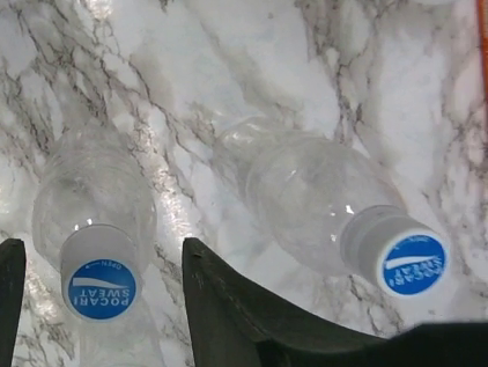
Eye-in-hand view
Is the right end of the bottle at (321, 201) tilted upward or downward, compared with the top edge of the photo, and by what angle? Downward by 38 deg.
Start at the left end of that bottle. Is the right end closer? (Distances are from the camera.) Yep.
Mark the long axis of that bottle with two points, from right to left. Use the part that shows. (431, 287) and (226, 128)
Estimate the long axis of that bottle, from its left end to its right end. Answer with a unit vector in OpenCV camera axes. (0.38, 0.38, -0.84)
